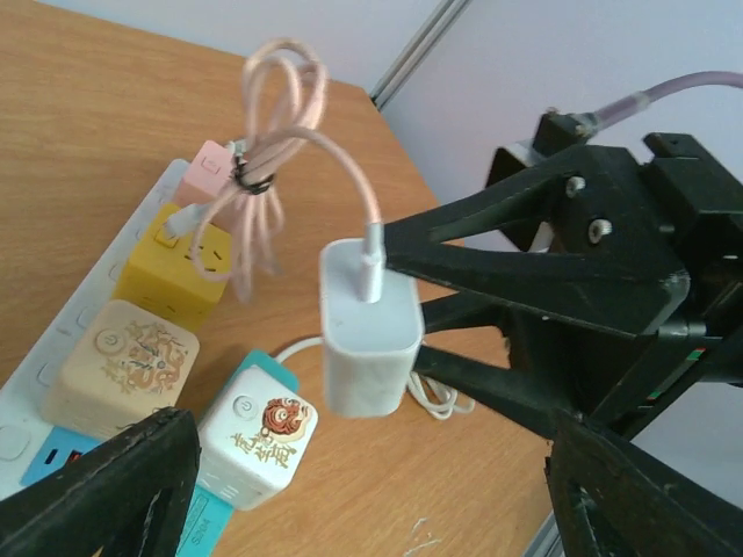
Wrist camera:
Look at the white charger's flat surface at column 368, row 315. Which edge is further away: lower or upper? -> upper
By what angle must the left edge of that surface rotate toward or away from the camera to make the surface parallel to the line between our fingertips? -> 0 deg
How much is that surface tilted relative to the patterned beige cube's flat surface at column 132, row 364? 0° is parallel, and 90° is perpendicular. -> 38 deg
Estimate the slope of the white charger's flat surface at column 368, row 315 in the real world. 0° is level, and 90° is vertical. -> 37 deg
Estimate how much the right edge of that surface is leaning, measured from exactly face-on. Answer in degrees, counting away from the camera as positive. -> 0
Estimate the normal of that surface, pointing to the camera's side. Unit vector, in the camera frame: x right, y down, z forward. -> (0.00, -0.54, -0.84)
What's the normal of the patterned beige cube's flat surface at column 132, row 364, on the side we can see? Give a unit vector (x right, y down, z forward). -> (0.60, -0.51, -0.61)
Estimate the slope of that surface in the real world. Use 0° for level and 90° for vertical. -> 1 deg
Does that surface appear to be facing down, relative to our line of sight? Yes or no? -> no
